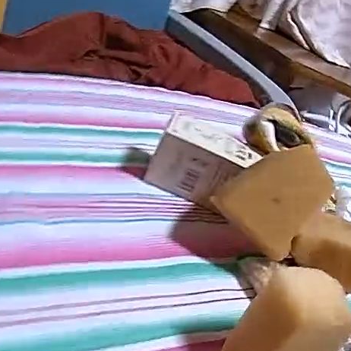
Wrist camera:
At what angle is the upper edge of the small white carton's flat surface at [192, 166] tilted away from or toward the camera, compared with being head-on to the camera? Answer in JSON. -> {"direction": "toward", "degrees": 20}
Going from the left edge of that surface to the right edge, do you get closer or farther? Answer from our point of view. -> closer
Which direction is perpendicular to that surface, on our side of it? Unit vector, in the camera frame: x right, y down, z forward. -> (-0.17, 0.36, -0.92)
